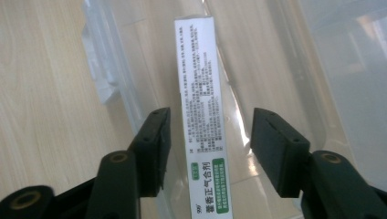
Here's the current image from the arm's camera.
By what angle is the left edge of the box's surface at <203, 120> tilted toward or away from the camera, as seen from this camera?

toward the camera by 4°

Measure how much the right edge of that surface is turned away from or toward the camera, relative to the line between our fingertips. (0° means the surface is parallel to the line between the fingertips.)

0°

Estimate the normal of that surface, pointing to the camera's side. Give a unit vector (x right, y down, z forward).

x=0.01, y=-0.03, z=-1.00

